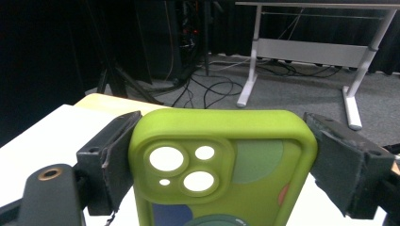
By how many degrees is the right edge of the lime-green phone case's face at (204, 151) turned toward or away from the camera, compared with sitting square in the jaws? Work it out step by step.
Normal (right, down, forward): x=0.07, y=0.43, z=-0.90
Line between the fingertips: x=1.00, y=0.01, z=0.01
Result: 4 degrees away from the camera
